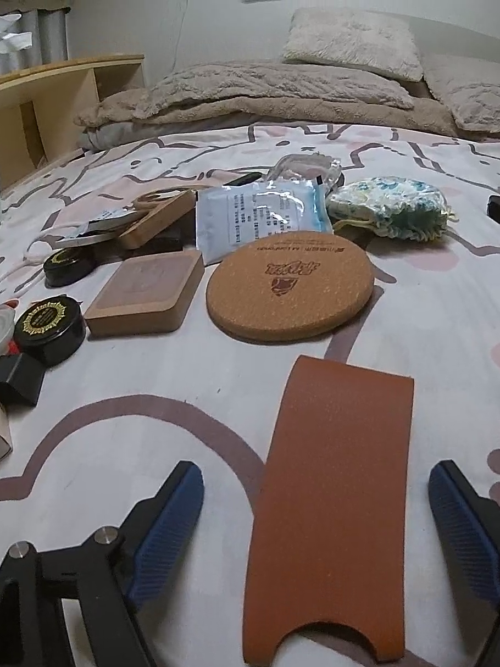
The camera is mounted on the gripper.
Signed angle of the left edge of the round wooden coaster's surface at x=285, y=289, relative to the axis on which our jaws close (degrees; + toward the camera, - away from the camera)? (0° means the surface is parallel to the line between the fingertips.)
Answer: -6
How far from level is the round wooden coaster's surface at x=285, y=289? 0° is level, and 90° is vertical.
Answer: 5 degrees.
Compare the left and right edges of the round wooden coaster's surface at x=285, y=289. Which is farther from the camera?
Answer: The left edge.
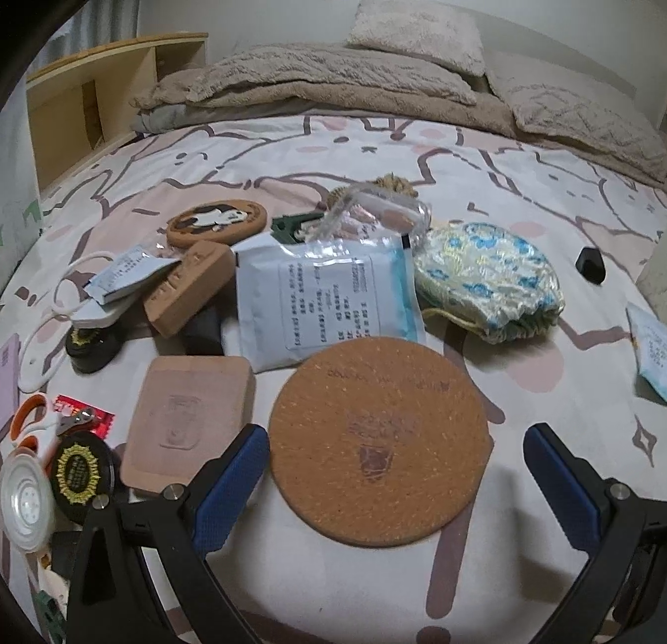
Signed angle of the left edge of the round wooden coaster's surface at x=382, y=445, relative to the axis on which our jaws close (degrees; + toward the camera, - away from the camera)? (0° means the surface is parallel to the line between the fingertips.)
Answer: 1
